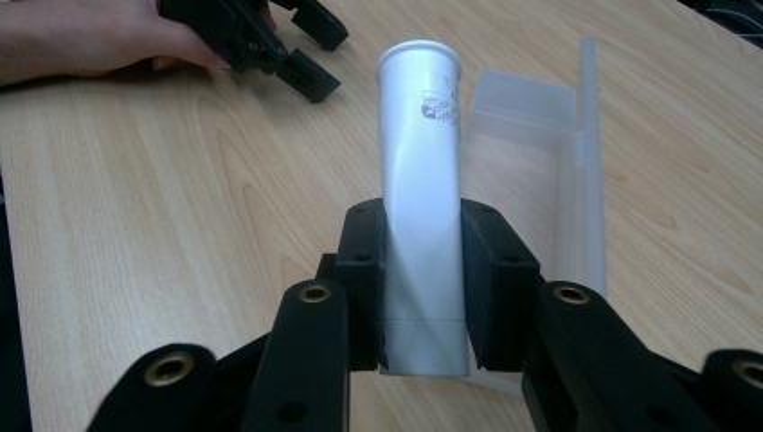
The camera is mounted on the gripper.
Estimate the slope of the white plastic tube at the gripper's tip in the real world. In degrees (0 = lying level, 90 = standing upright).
15 degrees
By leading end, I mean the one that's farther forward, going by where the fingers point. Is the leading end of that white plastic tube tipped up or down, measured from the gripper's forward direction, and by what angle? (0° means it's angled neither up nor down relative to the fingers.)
up by 54 degrees
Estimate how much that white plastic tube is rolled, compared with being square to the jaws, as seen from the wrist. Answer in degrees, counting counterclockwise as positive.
0
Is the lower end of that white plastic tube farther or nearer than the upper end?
nearer
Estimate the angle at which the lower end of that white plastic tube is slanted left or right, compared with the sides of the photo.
right by 2 degrees
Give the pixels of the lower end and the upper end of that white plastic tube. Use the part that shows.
column 428, row 375 and column 417, row 40
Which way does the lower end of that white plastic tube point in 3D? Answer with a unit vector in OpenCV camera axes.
[0.00, 0.95, -0.32]
